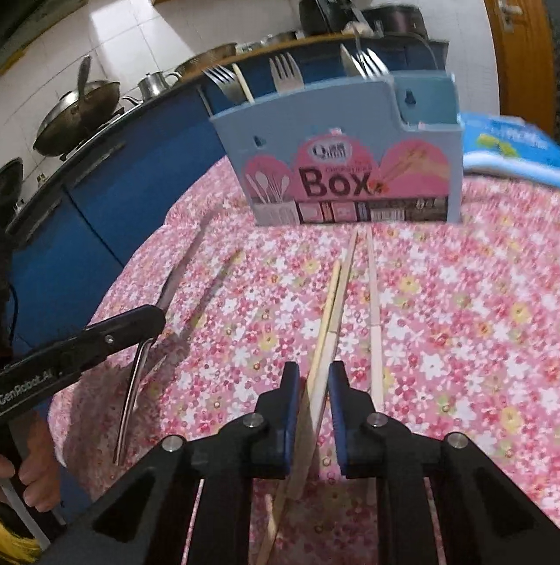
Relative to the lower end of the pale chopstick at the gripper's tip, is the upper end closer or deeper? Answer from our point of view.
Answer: Deeper
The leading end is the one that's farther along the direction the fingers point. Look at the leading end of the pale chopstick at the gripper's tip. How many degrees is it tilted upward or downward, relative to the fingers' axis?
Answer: Up by 40°
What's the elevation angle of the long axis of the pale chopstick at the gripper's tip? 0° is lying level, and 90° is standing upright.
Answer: 1°
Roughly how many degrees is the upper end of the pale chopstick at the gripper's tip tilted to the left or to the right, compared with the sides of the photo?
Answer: Right by 13°
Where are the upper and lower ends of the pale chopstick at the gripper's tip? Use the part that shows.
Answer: (354, 228) and (292, 499)
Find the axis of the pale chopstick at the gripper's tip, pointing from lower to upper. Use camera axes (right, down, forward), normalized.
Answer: x=0.29, y=-0.75, z=0.59
